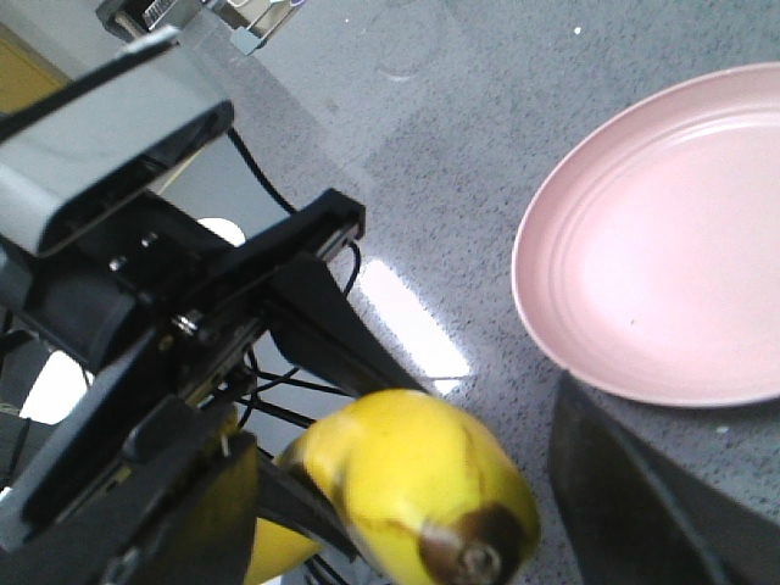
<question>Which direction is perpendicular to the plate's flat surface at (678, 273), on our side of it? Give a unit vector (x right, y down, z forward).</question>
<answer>[-0.58, -0.54, -0.61]</answer>
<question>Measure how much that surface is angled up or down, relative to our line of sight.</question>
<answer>Up by 35°.</answer>
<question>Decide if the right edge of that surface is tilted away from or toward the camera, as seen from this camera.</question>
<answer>Toward.</answer>
